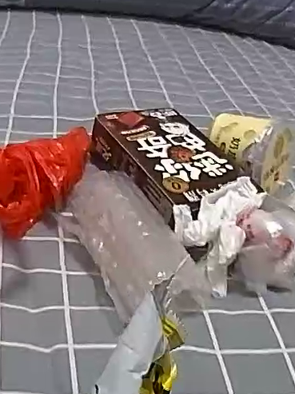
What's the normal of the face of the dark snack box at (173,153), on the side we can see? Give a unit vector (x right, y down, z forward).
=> x=0.19, y=-0.77, z=-0.60
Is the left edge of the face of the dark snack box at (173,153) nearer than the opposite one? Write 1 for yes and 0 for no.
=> 1
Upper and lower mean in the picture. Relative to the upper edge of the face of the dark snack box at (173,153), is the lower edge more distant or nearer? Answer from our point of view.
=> Nearer
